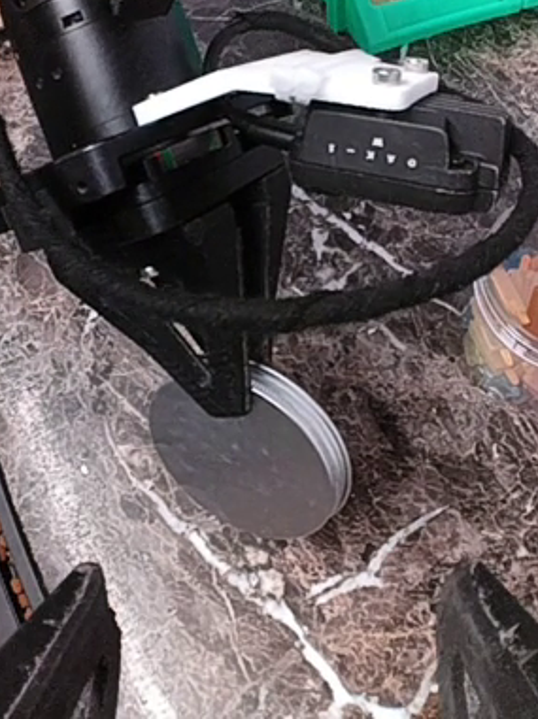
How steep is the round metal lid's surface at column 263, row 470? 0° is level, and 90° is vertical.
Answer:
57°.
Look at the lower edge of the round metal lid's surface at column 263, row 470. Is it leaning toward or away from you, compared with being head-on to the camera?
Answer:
Away from me.
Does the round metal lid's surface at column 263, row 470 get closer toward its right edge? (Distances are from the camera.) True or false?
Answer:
True.
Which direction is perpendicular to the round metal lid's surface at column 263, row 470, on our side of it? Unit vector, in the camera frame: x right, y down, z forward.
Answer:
x=-0.46, y=0.48, z=-0.75
